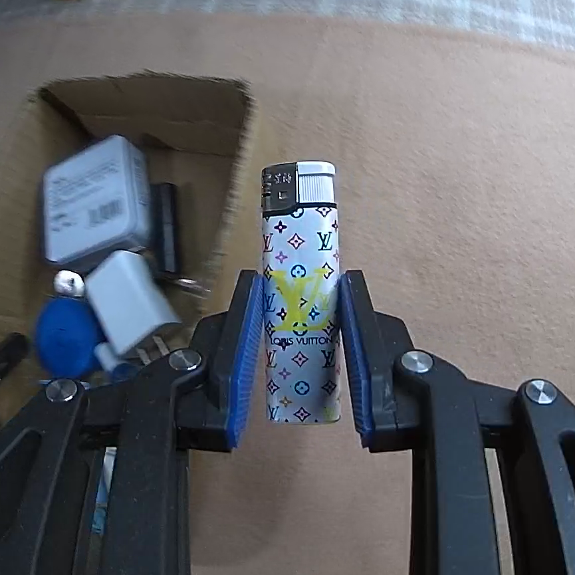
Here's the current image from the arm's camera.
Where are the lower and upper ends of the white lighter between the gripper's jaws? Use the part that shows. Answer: <301, 424> and <301, 161>
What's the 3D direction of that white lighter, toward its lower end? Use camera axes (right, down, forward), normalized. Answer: x=0.00, y=1.00, z=0.06
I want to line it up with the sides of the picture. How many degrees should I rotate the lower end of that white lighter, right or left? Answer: 0 deg
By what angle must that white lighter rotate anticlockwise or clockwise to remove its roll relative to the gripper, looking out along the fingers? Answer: 0 deg
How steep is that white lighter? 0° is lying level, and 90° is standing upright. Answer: 12 deg
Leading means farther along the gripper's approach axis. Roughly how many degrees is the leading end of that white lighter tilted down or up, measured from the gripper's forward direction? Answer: up by 63 deg
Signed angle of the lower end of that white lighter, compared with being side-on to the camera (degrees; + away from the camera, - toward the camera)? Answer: 5
